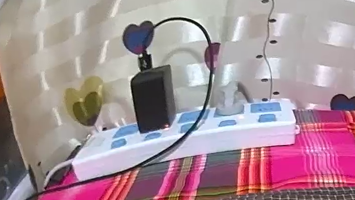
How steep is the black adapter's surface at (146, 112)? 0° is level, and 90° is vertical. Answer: 88 degrees.
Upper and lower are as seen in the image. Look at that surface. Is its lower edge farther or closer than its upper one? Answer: Farther.
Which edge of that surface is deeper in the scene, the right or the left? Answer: Left.
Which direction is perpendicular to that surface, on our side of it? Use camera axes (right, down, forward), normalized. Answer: (-0.08, 0.32, -0.94)
